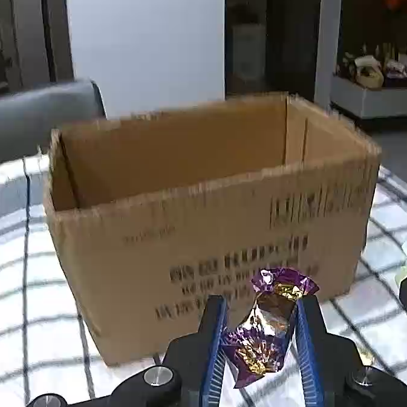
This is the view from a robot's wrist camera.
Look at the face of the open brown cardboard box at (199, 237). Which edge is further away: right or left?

Right.

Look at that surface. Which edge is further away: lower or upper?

Lower.

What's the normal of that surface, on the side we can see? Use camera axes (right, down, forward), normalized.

x=0.29, y=0.52, z=-0.80

